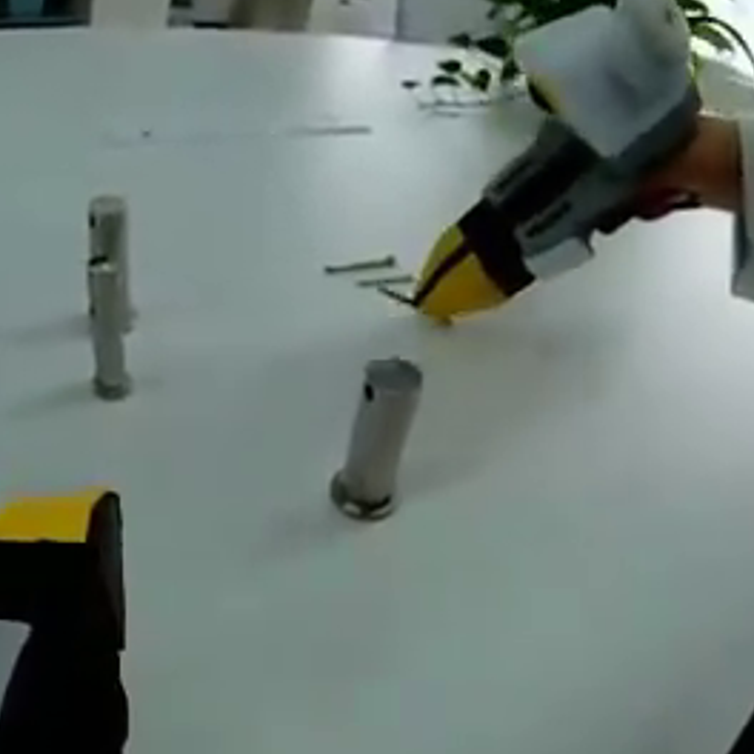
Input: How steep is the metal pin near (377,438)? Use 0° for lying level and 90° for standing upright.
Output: 89 deg
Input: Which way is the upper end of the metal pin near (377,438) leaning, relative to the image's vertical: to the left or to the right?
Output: right
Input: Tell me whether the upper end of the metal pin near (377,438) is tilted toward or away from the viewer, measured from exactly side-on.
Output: toward
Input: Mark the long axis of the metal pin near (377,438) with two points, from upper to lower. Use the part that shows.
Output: (400,359) and (354,517)
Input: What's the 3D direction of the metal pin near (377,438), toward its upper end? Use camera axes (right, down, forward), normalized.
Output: [0.21, -0.76, -0.62]
